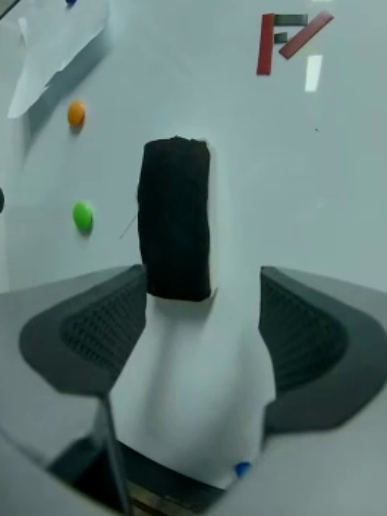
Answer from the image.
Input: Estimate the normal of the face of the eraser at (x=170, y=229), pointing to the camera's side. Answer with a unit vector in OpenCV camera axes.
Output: [-0.42, 0.31, -0.85]
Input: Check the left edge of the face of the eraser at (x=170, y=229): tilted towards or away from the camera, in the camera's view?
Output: away
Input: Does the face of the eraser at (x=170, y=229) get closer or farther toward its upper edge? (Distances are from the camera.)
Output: closer
